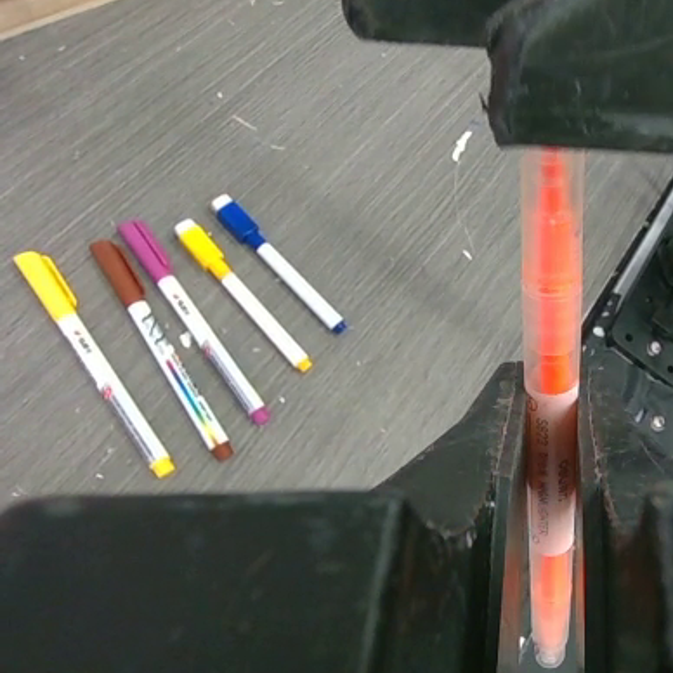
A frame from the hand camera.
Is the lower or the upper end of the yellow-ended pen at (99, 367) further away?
upper

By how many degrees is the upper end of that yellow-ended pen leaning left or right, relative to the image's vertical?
32 degrees left

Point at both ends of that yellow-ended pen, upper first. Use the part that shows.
(25, 251) and (167, 475)

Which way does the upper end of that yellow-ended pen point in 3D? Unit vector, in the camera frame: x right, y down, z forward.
x=-0.53, y=-0.82, z=0.21

